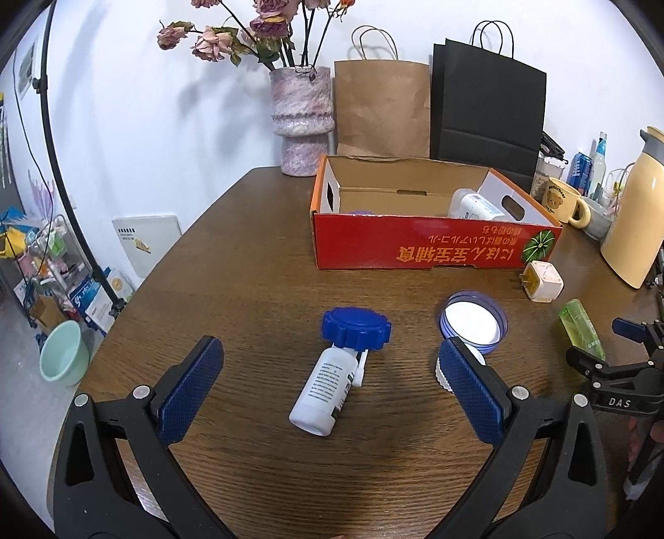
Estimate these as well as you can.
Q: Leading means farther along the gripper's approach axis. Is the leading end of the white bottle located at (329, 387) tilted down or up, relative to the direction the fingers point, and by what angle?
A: Up by 23°.
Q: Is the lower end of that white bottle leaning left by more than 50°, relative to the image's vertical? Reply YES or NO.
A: NO
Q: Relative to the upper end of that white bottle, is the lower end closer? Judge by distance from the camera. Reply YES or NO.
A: YES
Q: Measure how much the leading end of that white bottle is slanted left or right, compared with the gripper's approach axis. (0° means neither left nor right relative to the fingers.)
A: Right by 26°.
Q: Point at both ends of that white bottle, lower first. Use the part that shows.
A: (306, 431) and (351, 343)
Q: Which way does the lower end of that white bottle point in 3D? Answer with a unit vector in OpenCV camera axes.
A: [-0.40, 0.58, -0.71]
